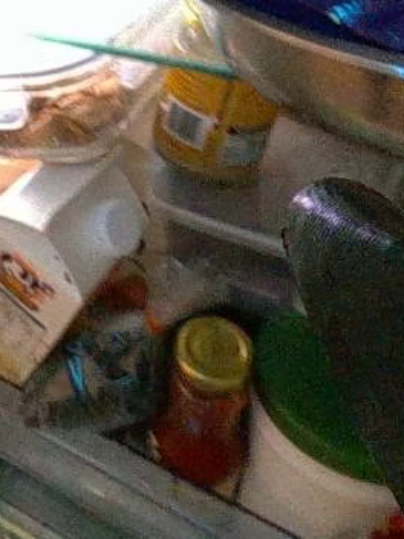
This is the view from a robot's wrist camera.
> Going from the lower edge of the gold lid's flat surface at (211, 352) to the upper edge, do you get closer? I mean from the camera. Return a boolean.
False
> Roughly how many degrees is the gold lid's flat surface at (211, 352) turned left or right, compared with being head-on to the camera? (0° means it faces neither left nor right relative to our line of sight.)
Right by 3°.
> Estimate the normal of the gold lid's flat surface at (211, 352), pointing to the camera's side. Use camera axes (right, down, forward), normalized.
(0.04, -0.54, -0.84)
